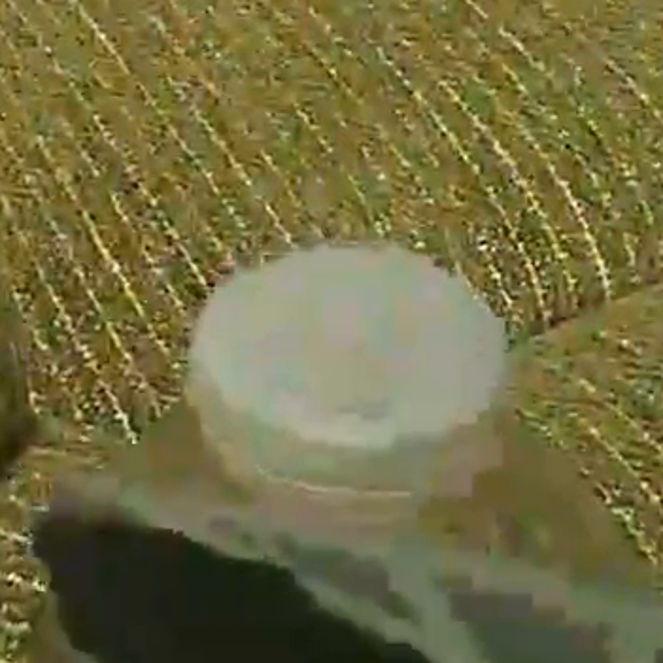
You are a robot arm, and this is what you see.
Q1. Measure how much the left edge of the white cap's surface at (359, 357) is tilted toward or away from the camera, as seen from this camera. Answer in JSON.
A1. {"direction": "toward", "degrees": 2}

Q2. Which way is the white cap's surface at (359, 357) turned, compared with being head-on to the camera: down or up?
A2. up

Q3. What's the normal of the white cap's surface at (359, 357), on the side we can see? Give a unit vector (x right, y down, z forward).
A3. (0.01, -0.74, -0.67)

